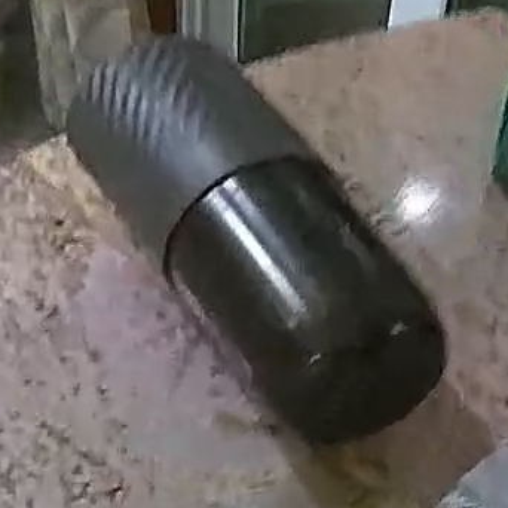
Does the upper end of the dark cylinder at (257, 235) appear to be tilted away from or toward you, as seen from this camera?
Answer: away
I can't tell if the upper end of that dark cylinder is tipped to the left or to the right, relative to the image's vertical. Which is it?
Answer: left
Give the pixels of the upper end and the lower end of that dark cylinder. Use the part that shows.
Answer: (115, 57) and (387, 426)
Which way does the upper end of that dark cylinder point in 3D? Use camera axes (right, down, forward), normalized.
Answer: (-0.46, -0.71, 0.54)
